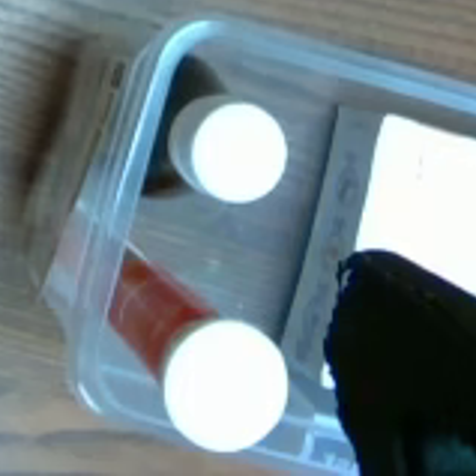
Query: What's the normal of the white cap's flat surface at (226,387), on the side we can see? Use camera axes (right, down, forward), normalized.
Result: [0.40, 0.24, -0.88]
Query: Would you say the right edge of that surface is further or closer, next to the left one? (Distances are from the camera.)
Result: Further
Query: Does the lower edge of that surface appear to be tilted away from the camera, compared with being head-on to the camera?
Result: Yes
